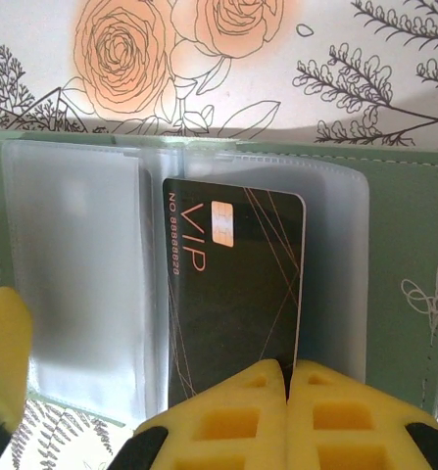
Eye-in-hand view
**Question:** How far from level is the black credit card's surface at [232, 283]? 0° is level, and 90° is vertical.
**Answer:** 4 degrees

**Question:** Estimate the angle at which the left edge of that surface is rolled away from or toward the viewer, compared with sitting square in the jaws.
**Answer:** 26 degrees away from the viewer

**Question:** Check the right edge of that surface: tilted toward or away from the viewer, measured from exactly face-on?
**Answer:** toward the viewer

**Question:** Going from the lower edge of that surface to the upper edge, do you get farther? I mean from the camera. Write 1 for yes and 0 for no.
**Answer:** 0

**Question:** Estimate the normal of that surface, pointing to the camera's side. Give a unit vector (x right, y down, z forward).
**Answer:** (-0.58, 0.16, -0.80)

